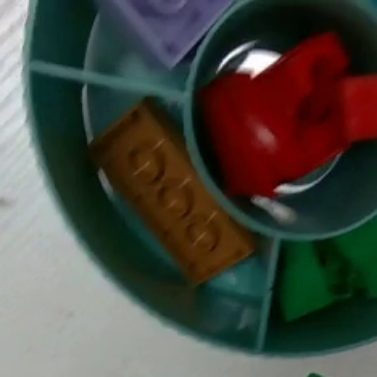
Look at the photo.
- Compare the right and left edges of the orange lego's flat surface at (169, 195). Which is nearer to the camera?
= The right edge.
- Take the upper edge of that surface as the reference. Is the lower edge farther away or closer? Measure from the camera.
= Farther away.
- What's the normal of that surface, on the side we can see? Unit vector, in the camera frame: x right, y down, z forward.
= x=-0.29, y=0.29, z=-0.91
